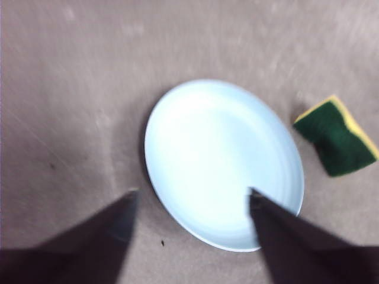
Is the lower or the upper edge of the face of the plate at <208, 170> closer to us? The lower edge.
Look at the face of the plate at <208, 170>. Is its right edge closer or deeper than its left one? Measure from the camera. Deeper.
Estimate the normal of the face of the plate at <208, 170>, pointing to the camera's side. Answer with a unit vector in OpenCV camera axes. [0.38, -0.40, -0.83]
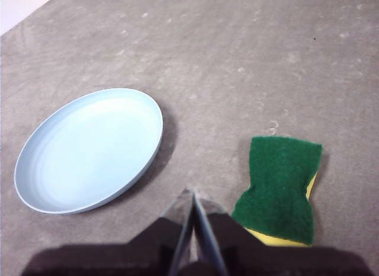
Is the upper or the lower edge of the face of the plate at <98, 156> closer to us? The lower edge.
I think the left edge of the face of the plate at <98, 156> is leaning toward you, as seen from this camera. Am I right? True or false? False.
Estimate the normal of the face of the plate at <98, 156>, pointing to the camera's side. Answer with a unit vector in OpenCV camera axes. [-0.23, -0.62, -0.75]
